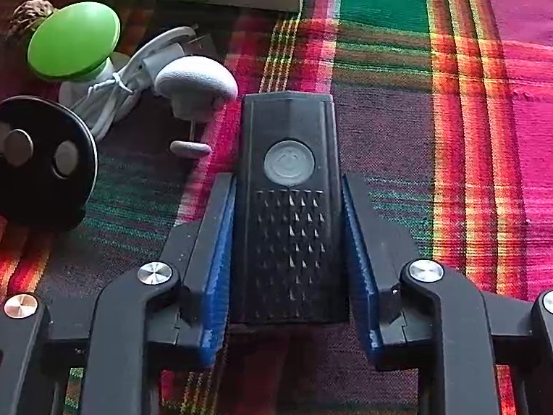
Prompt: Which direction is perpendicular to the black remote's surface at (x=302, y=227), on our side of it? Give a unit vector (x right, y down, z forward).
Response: [-0.03, -0.39, -0.92]

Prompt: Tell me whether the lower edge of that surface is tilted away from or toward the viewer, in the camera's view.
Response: toward the viewer

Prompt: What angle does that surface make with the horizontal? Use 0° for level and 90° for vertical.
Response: 1 degree

